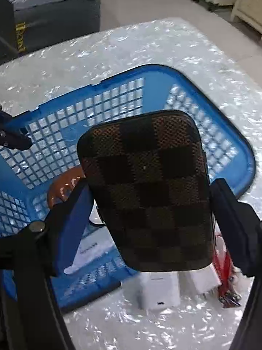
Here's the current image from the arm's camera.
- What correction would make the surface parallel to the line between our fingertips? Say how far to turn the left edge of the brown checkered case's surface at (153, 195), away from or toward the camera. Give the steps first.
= Normal (right, down, forward): (-0.25, 0.45, -0.86)
Line between the fingertips: (1.00, 0.01, -0.09)
Result: Turn it toward the camera by 9°.
